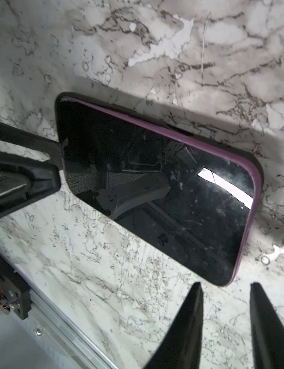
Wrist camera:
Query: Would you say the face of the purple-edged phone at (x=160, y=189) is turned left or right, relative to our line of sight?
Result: Left.
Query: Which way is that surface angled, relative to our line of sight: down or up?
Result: Down.
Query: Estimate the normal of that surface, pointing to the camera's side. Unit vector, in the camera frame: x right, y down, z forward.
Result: (-0.70, 0.32, -0.64)
